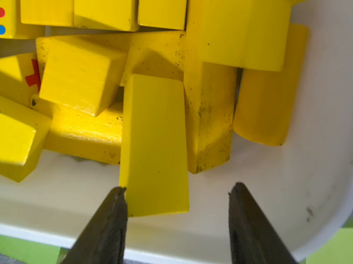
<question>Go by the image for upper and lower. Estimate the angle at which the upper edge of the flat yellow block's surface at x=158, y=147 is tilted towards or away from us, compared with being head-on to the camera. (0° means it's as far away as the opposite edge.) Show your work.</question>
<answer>Normal (right, down, forward): [0.44, -0.11, -0.89]
Result: 4° away from us</answer>
